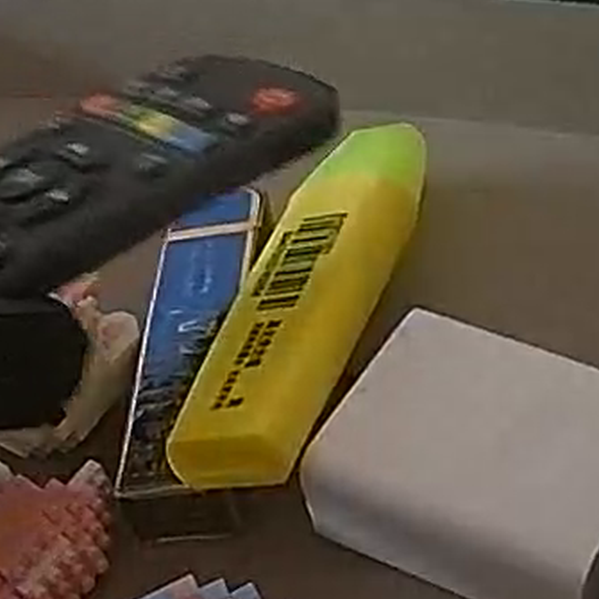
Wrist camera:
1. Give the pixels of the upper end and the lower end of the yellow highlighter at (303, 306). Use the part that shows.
(401, 119) and (213, 497)
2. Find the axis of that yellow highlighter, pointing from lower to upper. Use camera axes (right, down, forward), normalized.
(0.31, -0.62, 0.73)
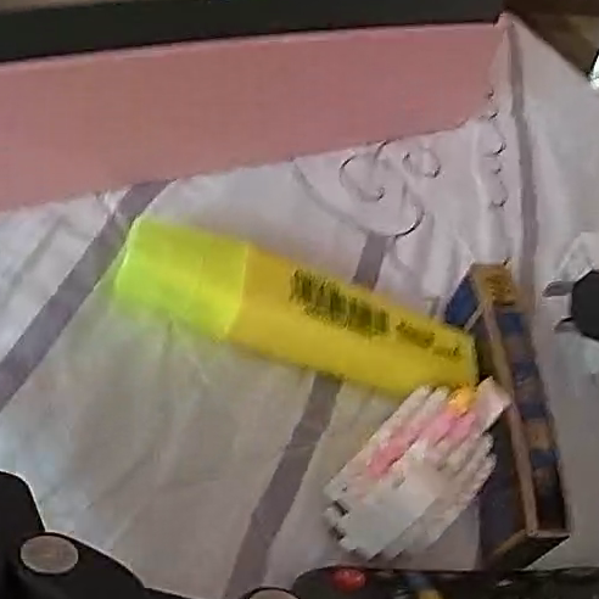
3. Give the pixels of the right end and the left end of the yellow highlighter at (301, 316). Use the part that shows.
(475, 384) and (122, 249)
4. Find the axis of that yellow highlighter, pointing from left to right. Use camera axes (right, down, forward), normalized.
(0.90, 0.33, 0.28)
